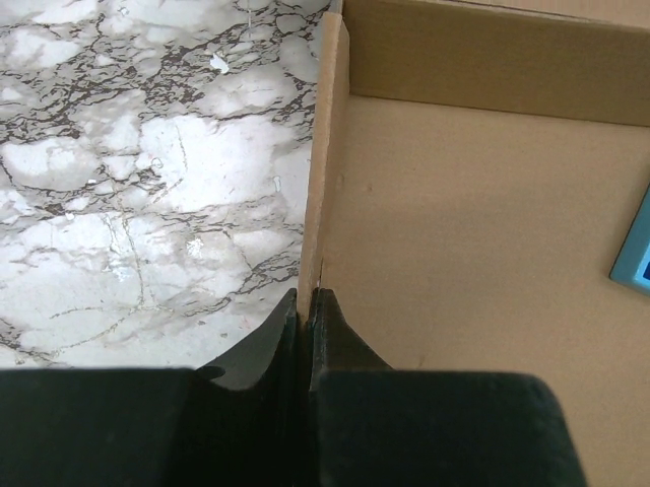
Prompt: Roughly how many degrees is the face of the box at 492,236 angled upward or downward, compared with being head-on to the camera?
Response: 0 degrees.

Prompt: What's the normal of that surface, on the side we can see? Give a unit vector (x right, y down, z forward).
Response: (0.04, 0.01, -1.00)

